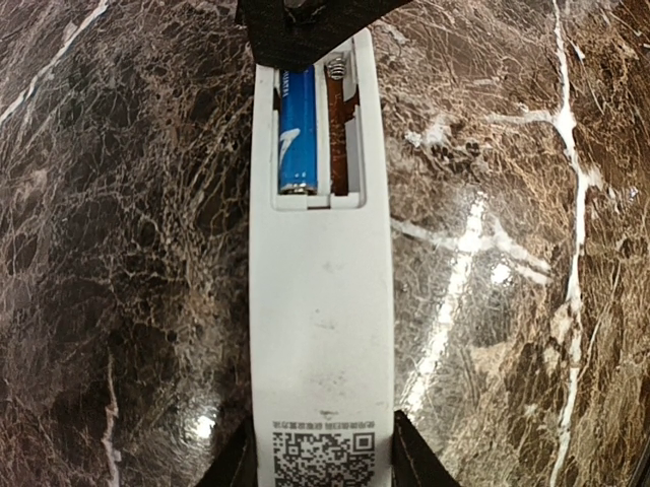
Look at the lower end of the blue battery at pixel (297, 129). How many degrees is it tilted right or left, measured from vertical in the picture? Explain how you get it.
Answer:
Ends: lower (298, 193); upper (297, 66)
Result: right by 1 degree
